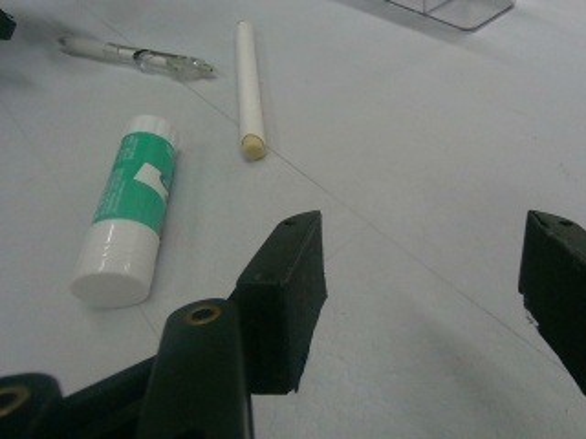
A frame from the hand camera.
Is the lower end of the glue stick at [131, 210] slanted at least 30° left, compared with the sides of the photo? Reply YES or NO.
NO
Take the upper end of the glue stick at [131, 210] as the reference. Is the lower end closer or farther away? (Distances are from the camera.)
closer
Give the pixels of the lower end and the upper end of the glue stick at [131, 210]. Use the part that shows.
[102, 306] and [159, 118]
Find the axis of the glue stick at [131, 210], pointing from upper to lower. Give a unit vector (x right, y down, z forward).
(0.02, 0.77, -0.64)
